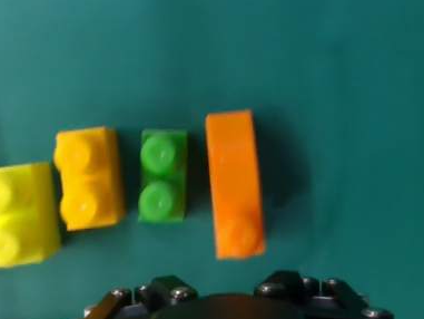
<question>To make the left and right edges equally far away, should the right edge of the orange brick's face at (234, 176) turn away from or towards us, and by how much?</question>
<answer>turn it towards us by 5°</answer>
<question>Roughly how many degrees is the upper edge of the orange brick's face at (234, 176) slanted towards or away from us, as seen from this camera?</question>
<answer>away by 8°</answer>
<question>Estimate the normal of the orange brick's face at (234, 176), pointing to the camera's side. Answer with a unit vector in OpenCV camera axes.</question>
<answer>[0.05, -0.17, -0.98]</answer>
